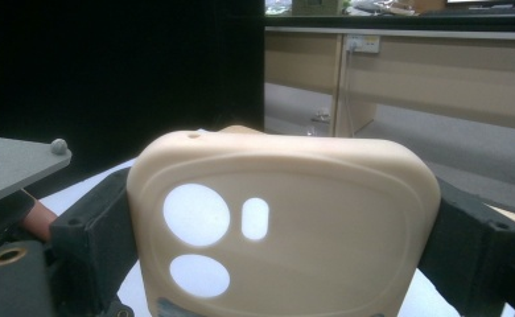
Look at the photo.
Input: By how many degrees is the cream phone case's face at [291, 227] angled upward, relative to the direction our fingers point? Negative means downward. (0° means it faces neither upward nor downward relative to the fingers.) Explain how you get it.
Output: Normal (right, down, forward): [-0.03, 0.29, -0.96]
Fingers: [-0.06, -0.31, 0.95]
Result: 1
